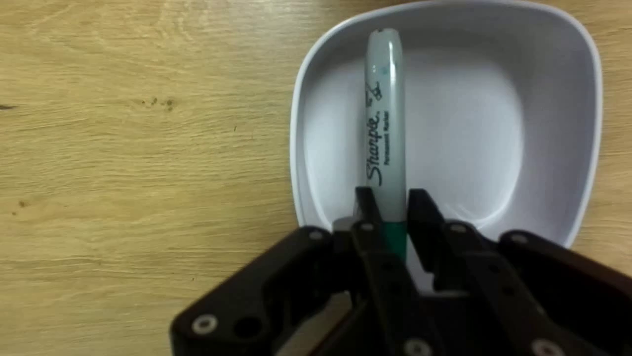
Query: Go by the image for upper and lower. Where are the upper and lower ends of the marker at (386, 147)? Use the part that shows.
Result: (379, 29) and (394, 260)
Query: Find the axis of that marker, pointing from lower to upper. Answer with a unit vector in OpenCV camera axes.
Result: [-0.06, -1.00, 0.02]
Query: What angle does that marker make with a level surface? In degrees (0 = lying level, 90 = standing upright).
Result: 18°
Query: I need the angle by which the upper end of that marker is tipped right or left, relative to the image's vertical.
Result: left by 4°
